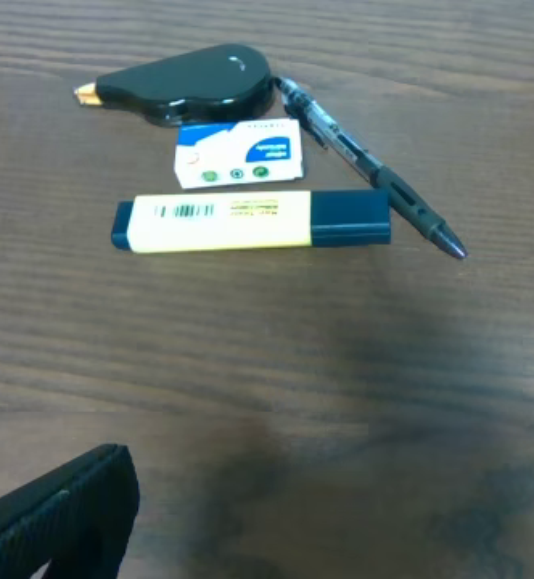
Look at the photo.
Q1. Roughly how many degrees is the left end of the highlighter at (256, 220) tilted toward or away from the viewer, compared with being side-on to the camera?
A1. 12 degrees away from the viewer

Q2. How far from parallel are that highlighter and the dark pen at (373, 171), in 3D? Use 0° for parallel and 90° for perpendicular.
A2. 51 degrees

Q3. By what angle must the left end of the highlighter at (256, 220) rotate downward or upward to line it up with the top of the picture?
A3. turn it 1 degree upward

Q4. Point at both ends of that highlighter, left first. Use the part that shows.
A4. (110, 223) and (389, 218)

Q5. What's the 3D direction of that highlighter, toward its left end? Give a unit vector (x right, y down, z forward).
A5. (-0.98, 0.02, 0.18)

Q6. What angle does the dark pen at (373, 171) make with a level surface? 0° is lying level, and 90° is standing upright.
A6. 0 degrees

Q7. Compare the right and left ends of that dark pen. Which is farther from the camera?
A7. the left end

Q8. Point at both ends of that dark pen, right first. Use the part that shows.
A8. (466, 255) and (273, 82)

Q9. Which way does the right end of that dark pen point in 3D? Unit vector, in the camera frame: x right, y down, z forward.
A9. (0.56, 0.66, -0.49)

